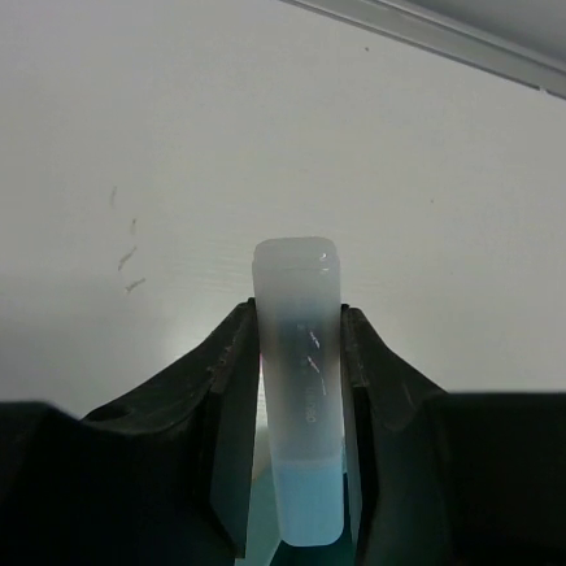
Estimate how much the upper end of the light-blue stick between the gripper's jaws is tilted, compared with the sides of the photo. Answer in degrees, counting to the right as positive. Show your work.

Ends: upper column 292, row 238; lower column 316, row 546
Result: -5

